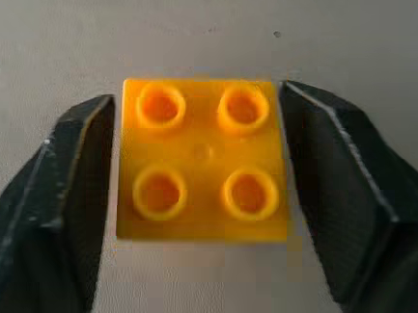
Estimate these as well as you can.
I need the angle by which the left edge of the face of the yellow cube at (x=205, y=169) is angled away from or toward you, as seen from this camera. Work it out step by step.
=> Normal (right, down, forward): (0.03, -0.22, -0.98)
Result: 1° toward
